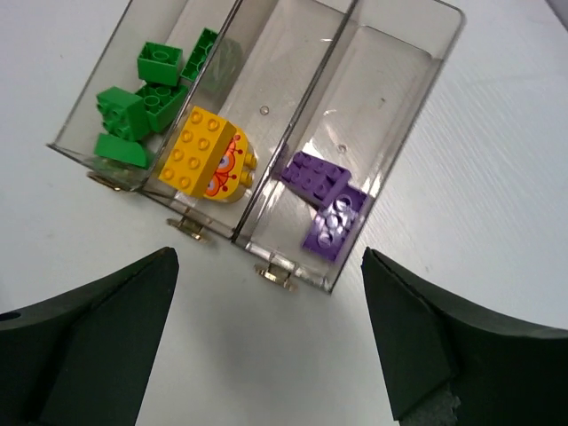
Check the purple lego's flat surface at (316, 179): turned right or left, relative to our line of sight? Left
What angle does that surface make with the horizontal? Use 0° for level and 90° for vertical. 12 deg
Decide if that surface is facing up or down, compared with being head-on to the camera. Up
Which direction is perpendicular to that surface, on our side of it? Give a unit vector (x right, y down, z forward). x=-0.23, y=-0.20, z=-0.95
